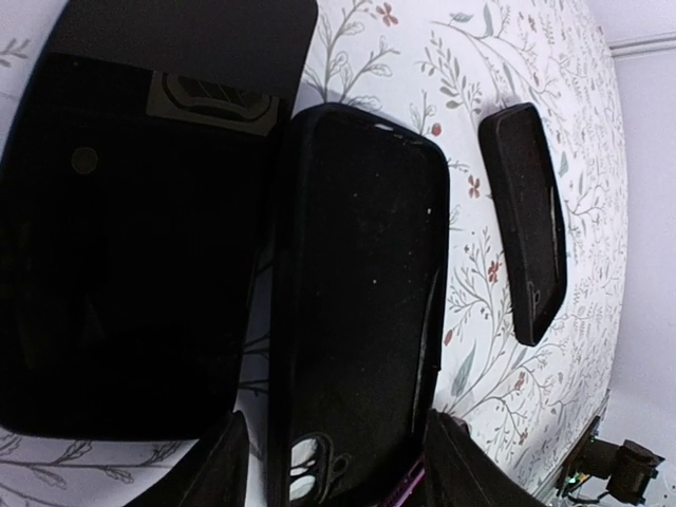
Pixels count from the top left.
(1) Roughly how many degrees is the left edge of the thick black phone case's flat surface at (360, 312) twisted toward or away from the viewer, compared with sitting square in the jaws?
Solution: 38° toward the viewer
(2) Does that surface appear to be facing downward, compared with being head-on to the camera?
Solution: yes
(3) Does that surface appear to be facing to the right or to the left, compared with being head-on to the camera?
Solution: to the right
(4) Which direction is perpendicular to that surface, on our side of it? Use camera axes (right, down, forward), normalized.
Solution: x=0.62, y=0.09, z=-0.78
